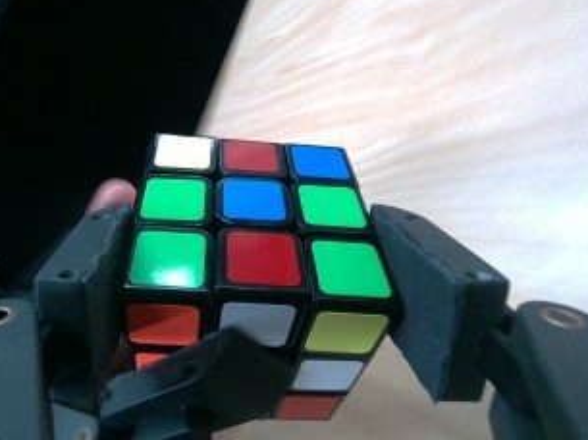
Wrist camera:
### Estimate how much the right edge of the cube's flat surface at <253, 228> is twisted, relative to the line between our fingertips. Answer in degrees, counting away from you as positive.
3

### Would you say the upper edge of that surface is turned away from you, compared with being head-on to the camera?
Yes

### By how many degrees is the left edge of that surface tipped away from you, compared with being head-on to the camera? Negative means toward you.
-10

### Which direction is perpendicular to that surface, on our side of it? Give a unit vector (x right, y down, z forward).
x=0.19, y=-0.71, z=-0.67

